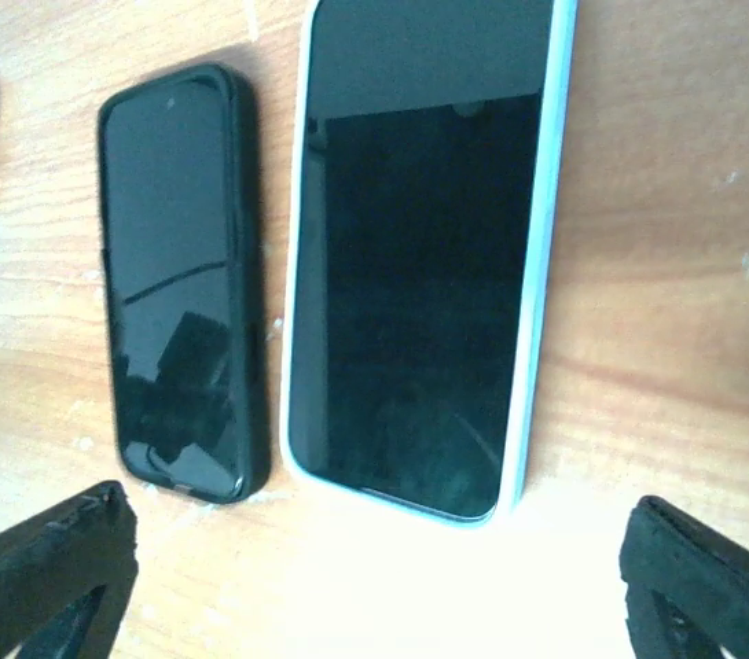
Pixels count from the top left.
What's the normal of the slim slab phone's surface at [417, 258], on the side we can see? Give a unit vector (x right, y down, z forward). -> x=-0.50, y=0.08, z=-0.86
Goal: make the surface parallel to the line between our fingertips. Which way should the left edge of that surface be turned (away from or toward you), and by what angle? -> Turn it 29 degrees toward me.
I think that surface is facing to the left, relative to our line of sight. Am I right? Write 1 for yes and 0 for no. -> 1
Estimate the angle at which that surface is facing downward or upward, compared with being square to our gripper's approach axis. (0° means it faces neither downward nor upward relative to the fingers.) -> 23 degrees up.
